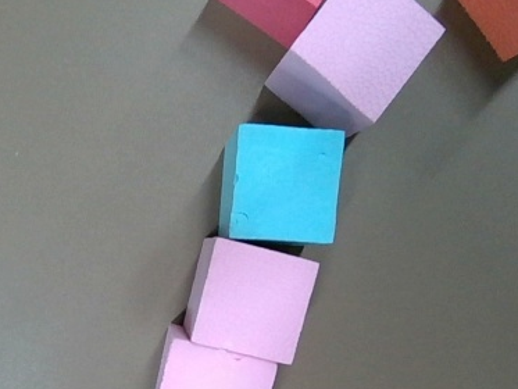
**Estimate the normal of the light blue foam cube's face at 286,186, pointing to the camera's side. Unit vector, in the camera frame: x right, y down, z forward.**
x=0.19, y=-0.10, z=-0.98

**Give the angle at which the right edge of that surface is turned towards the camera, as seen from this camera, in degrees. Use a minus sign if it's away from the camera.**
-14

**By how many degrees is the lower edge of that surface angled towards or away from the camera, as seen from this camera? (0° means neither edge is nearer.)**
towards by 6 degrees

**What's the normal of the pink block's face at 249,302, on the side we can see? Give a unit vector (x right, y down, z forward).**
x=0.20, y=-0.09, z=-0.98

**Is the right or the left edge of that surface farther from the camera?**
right

